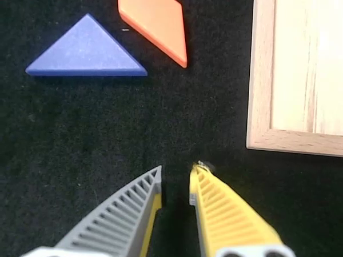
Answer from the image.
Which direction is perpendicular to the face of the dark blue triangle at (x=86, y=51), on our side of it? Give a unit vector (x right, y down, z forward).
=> (-0.06, -0.11, -0.99)
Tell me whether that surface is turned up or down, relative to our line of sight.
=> Up
